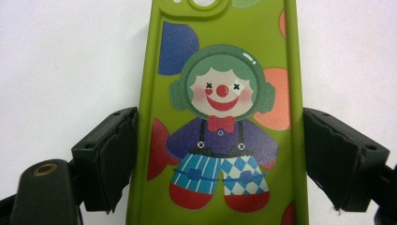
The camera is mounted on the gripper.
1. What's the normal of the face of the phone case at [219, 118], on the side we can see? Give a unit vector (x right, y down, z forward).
x=-0.03, y=-0.22, z=-0.97
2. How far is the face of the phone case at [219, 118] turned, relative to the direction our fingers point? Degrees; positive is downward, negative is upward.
-30
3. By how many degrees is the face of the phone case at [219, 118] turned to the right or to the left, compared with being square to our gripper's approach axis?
2° to the left
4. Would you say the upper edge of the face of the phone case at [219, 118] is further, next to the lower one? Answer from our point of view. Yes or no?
Yes
